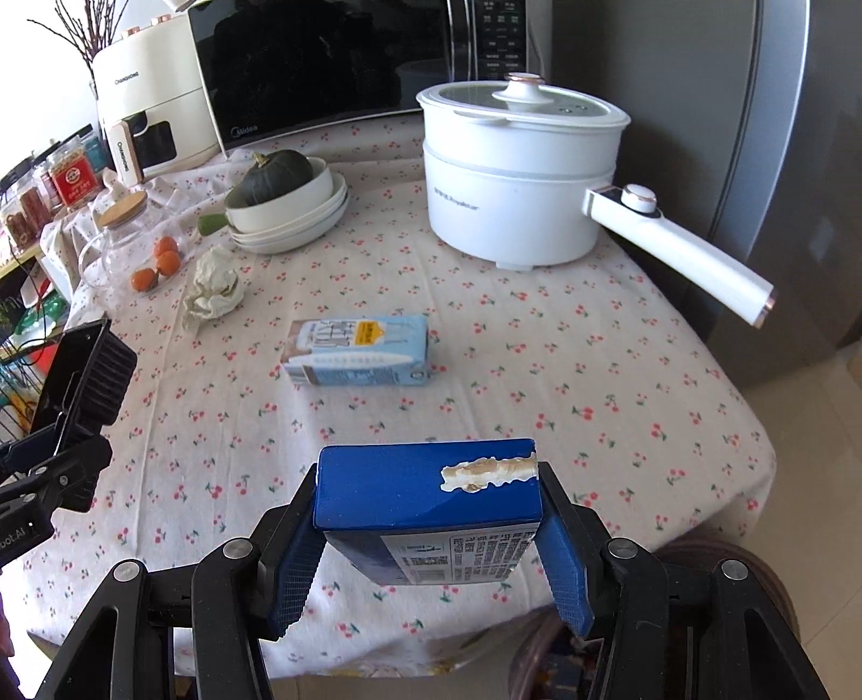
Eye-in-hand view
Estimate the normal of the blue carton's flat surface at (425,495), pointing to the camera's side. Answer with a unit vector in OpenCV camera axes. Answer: (-0.07, -0.58, -0.81)
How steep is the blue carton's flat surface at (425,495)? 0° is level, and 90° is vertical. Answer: 5 degrees.
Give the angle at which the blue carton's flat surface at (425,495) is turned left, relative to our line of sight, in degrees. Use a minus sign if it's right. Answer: 5
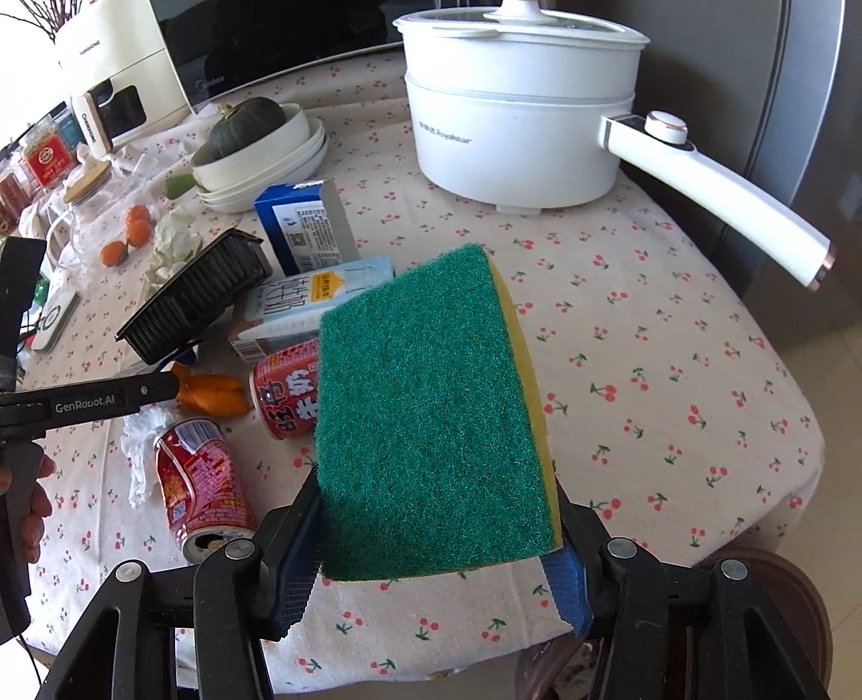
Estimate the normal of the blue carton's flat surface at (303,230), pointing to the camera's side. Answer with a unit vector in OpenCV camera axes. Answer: (-0.19, 0.76, -0.62)
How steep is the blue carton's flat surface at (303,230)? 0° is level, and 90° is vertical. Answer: 87 degrees.
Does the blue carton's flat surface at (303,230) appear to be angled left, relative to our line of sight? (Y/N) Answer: Y
